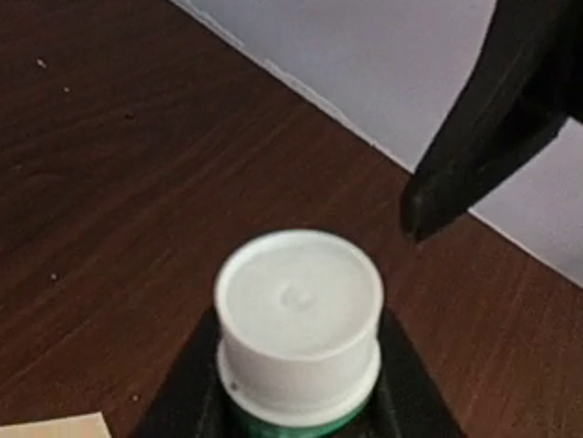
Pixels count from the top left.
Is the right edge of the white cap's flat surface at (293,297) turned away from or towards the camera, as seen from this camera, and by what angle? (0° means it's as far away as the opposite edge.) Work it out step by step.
Normal (right, down, forward): x=0.01, y=-0.66, z=-0.75
Result: 1° away
